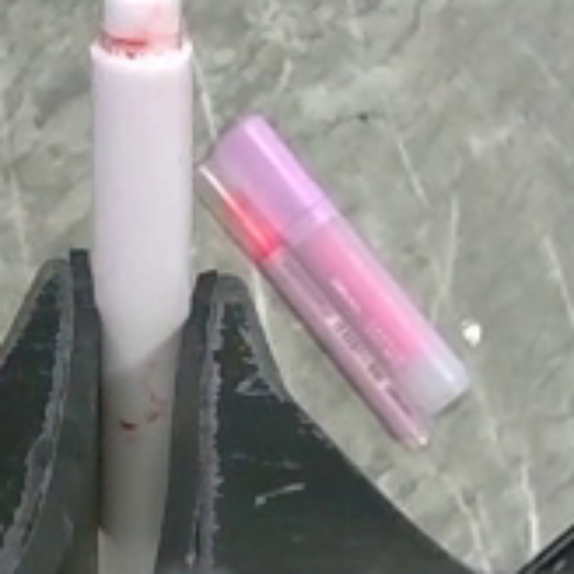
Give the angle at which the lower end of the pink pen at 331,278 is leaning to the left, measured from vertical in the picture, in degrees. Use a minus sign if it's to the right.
-39

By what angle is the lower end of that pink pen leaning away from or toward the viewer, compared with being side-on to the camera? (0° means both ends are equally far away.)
2 degrees toward

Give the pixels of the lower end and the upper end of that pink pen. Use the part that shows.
450,423 and 216,138

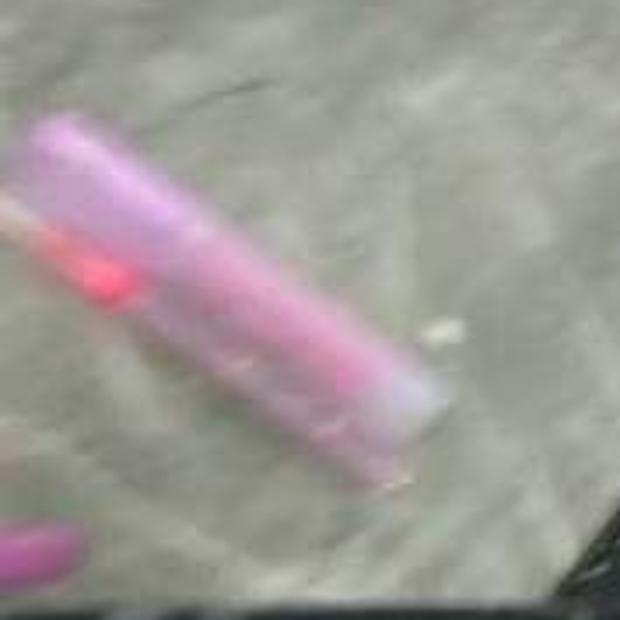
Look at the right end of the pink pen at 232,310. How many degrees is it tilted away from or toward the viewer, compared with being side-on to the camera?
2 degrees toward

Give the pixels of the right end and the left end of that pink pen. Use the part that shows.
427,454 and 10,146

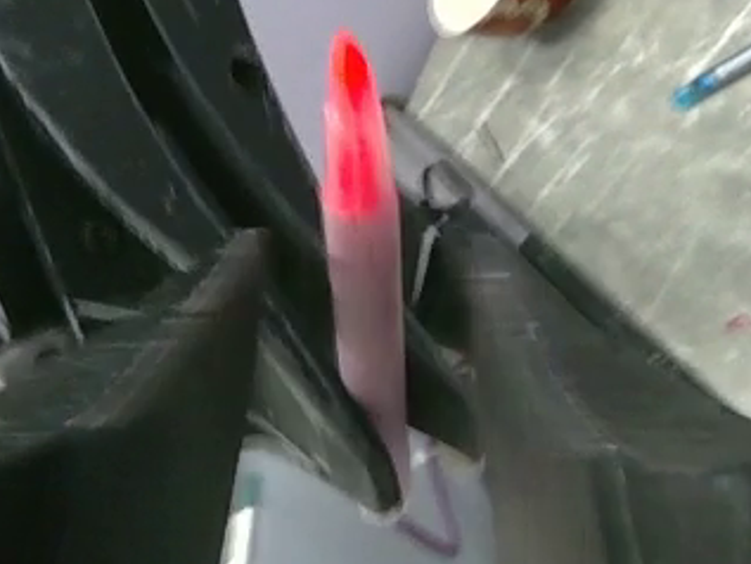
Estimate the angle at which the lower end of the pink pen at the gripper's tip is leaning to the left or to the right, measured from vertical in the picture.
6 degrees right

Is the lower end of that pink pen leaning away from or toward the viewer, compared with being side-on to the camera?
Away

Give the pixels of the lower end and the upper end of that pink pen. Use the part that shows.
389,493 and 343,34

